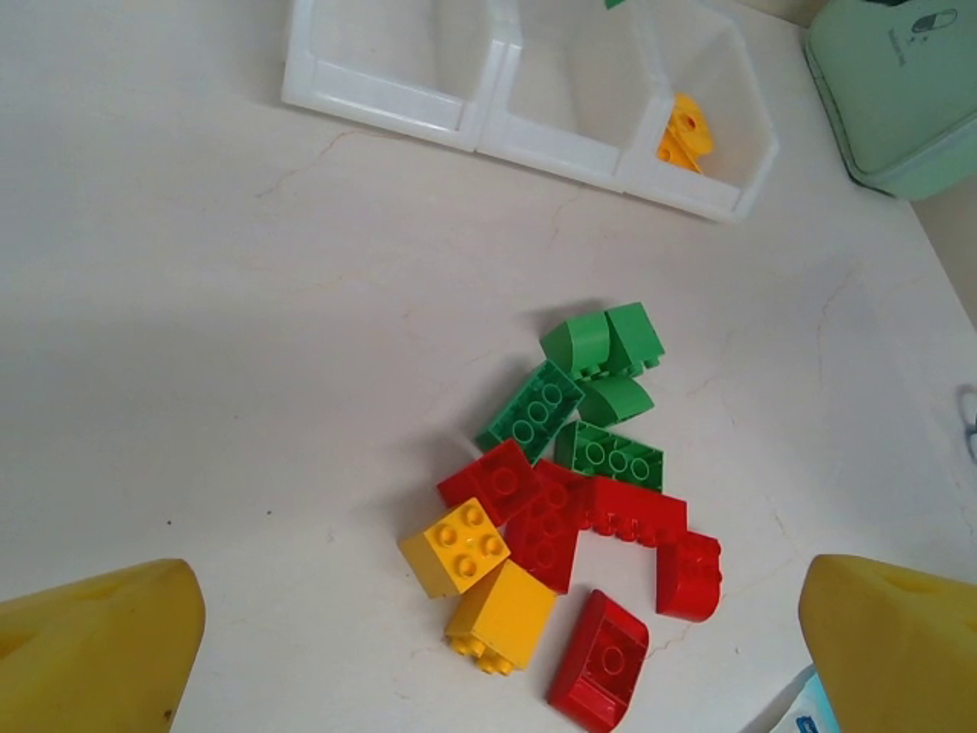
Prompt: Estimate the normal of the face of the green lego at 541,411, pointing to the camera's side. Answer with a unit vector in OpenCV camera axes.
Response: (0.42, -0.38, -0.83)

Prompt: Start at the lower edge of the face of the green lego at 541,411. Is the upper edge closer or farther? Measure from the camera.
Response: farther

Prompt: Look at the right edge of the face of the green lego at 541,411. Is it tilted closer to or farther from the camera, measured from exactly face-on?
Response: farther from the camera

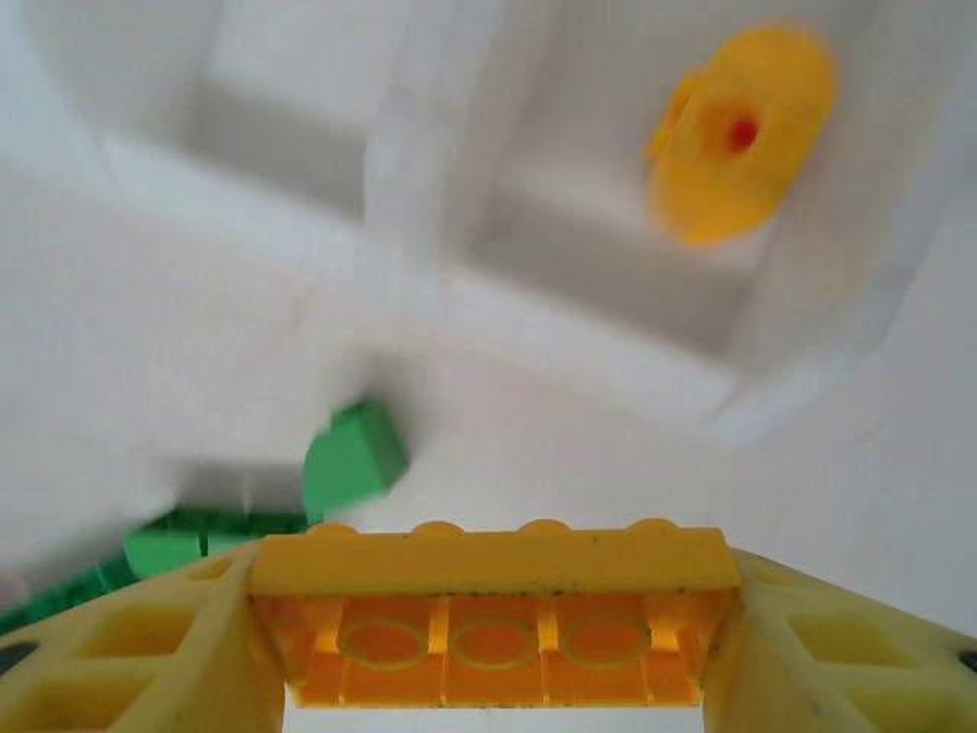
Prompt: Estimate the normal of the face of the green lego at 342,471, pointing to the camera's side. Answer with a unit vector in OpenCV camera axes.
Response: (-0.13, 0.05, -0.99)

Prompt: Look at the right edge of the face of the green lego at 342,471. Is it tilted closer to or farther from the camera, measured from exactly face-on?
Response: closer to the camera

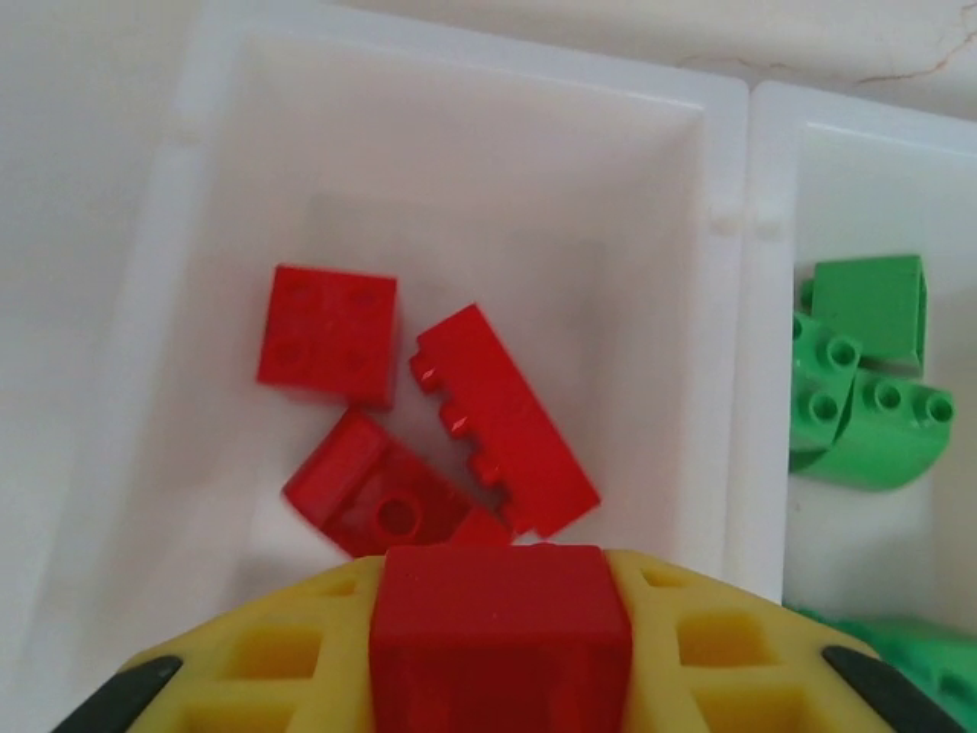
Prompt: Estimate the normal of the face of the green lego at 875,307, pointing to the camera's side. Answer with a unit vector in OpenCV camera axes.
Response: (-0.58, -0.20, -0.79)

